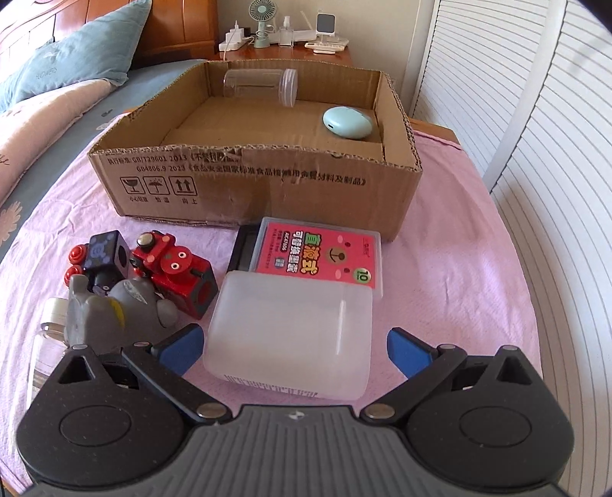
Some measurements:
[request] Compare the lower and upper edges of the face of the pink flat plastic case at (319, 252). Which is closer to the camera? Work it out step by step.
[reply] Normal (right, down, forward): x=0.07, y=-0.58, z=-0.81
Result: lower
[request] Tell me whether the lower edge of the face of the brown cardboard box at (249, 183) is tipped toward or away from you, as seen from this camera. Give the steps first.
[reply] Normal (right, down, forward): x=-0.11, y=0.78, z=-0.62
Result: away
